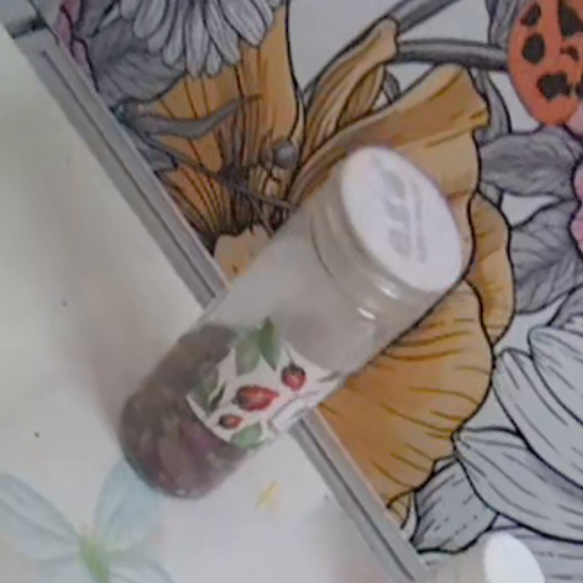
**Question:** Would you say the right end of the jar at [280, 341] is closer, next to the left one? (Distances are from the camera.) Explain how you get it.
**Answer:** Ends: right [440, 191]; left [138, 474]
Axis, left to right (right, down, forward): x=0.64, y=-0.56, z=-0.53
Result: Yes.

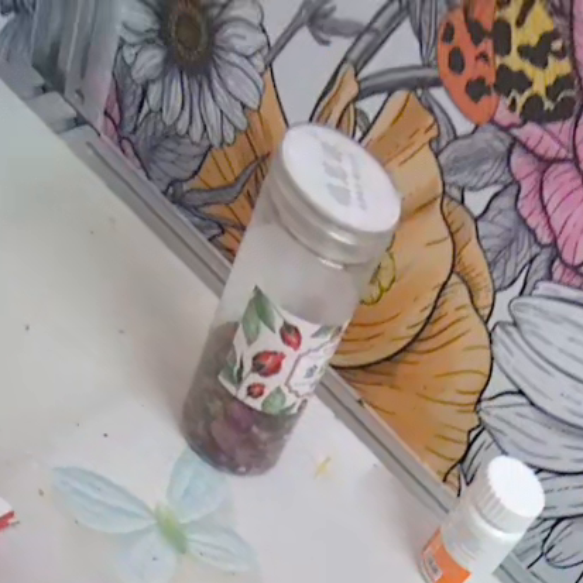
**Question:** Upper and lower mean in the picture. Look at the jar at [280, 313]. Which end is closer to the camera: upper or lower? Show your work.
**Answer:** Ends: upper [356, 143]; lower [213, 465]
Axis, lower to upper (right, down, forward): x=0.42, y=-0.76, z=-0.50
Result: The upper end.

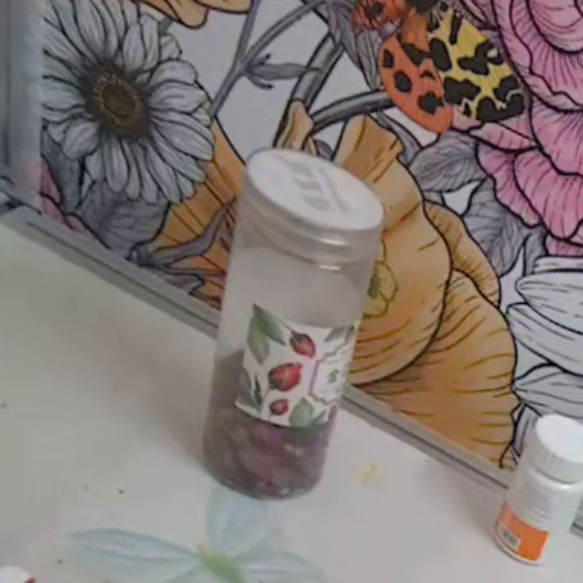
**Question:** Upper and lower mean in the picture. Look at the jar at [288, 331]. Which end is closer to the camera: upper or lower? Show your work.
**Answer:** Ends: upper [318, 157]; lower [259, 496]
Axis, lower to upper (right, down, forward): x=0.21, y=-0.85, z=-0.48
Result: The upper end.

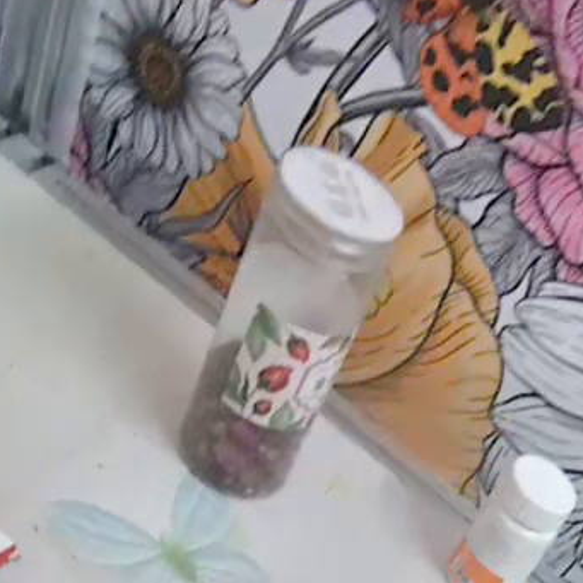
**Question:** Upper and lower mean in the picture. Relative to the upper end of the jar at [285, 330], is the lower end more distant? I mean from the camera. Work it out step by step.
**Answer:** Ends: lower [217, 488]; upper [356, 163]
Axis, upper to lower (right, down, forward): x=-0.39, y=0.78, z=0.49
Result: Yes.

